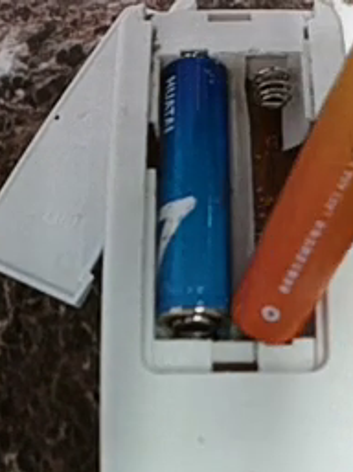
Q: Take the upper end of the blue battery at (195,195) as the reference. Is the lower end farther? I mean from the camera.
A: nope
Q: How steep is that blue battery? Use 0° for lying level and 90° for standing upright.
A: 1 deg
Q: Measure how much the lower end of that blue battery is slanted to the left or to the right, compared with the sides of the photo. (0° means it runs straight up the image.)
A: 0 deg
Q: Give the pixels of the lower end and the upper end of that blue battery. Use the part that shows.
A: (196,337) and (194,54)
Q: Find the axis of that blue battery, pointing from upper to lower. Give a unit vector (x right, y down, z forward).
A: x=0.00, y=0.91, z=-0.40
